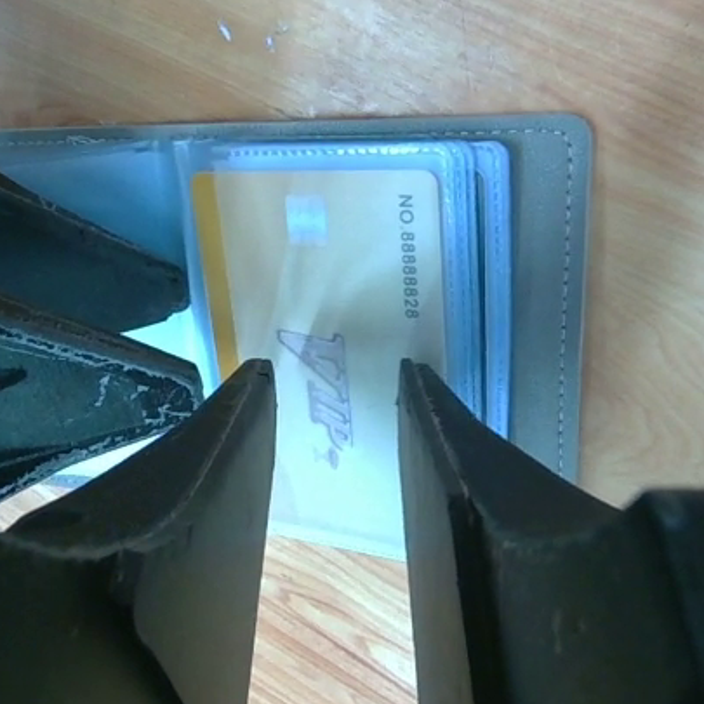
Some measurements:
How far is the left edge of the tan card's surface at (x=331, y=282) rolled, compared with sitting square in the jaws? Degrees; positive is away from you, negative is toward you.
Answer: 20
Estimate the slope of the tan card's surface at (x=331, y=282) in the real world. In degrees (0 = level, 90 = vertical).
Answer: 2°.
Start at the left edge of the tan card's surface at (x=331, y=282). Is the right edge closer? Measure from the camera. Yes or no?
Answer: Yes.
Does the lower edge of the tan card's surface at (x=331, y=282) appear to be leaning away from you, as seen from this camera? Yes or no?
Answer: Yes.
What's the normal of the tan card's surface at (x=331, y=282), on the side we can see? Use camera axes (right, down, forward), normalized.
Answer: [-0.33, 0.38, -0.86]
